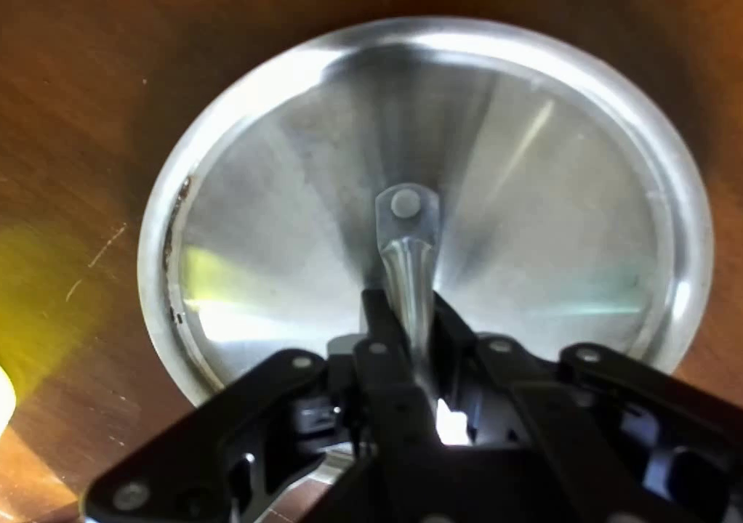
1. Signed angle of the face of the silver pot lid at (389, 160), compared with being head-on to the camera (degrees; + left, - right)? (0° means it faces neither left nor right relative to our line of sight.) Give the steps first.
Normal (right, down, forward): [0.04, 0.41, -0.91]
Result: -4
